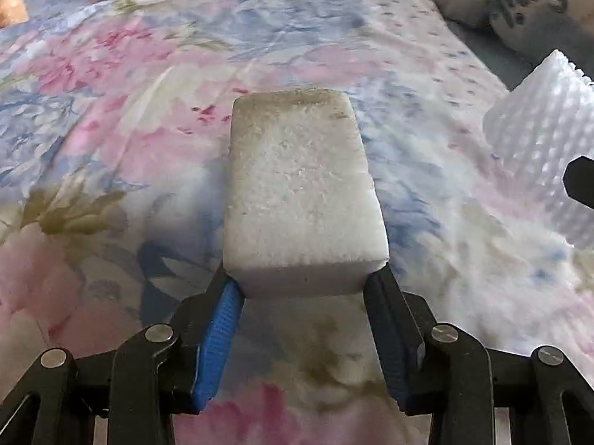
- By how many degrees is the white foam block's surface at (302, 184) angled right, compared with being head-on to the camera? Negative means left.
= -1
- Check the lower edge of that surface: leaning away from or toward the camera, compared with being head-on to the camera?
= toward
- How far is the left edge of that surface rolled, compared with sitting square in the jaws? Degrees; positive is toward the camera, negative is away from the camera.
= -2
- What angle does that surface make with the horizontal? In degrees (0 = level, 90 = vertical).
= 6 degrees
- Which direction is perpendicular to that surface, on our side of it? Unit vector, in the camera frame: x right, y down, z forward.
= (-0.03, -0.52, -0.85)
